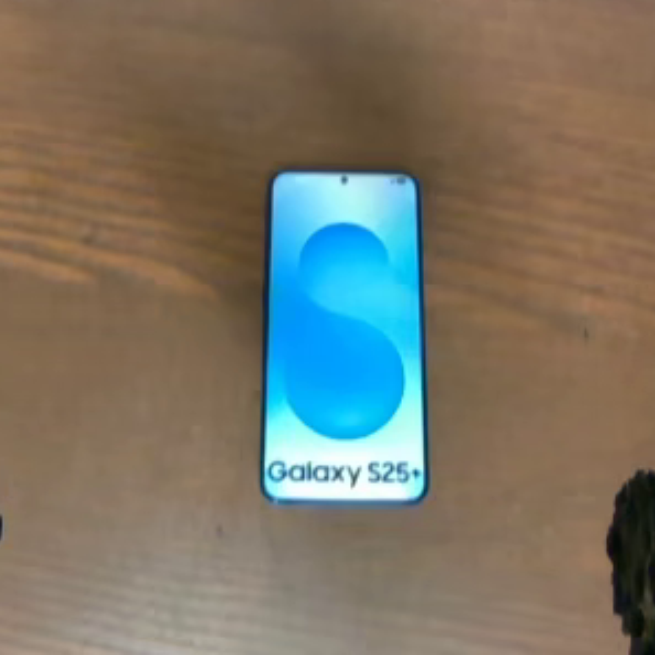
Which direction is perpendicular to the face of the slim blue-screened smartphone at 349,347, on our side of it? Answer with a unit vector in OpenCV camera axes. [0.05, -0.18, -0.98]
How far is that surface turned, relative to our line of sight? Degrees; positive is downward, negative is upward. -9
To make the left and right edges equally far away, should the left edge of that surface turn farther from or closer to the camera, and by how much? turn it 5 degrees farther from the camera
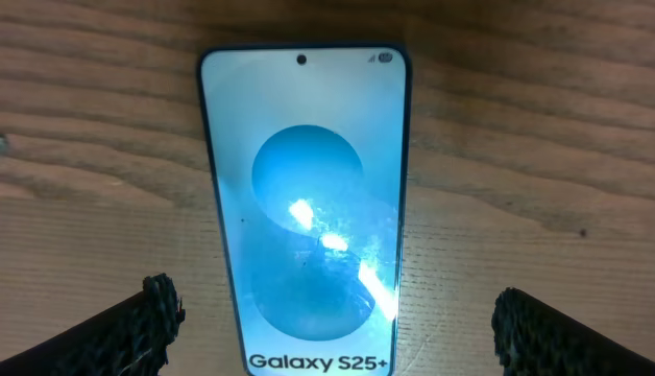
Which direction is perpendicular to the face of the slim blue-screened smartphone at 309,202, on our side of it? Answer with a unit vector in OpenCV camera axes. [-0.05, 0.36, -0.93]
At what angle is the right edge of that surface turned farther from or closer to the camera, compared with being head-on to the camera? 6 degrees closer
